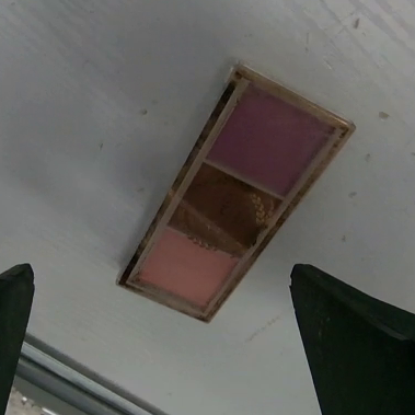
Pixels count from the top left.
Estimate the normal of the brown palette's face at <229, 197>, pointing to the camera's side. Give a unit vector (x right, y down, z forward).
(0.00, 0.49, -0.87)
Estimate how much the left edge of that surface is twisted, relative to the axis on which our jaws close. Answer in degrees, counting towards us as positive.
-6
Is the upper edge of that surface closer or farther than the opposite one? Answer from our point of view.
closer
